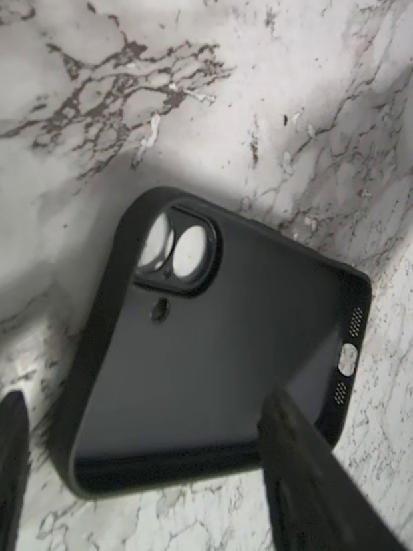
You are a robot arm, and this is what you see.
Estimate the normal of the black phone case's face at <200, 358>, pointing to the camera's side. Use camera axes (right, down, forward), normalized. x=0.74, y=0.25, z=-0.63
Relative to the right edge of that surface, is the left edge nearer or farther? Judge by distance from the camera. nearer
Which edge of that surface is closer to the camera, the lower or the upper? upper
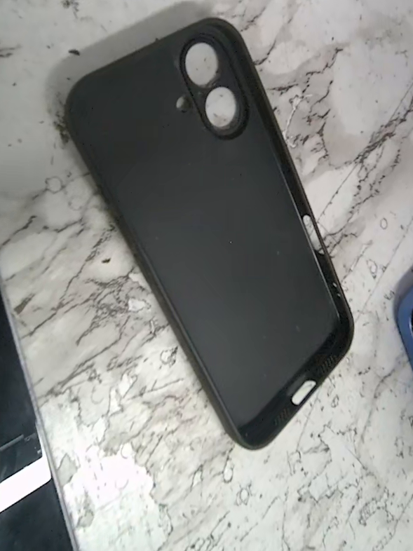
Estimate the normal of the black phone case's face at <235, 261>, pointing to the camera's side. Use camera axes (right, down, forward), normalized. x=0.50, y=0.15, z=-0.85
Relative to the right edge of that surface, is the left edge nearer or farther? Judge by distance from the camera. nearer
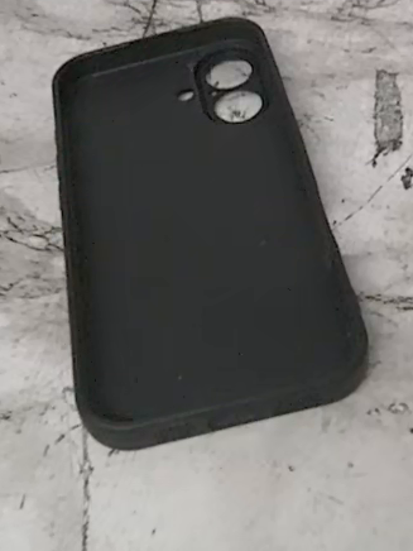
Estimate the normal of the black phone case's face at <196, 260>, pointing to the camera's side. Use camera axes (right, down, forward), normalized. x=-0.13, y=-0.68, z=-0.72
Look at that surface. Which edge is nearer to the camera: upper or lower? lower
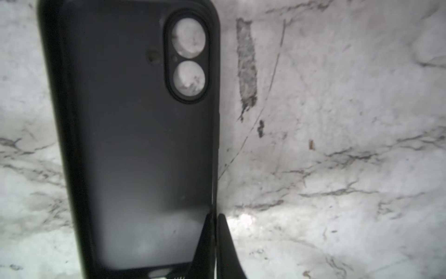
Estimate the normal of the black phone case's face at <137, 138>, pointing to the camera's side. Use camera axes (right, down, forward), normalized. x=0.01, y=0.27, z=-0.96
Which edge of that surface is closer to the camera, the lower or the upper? upper
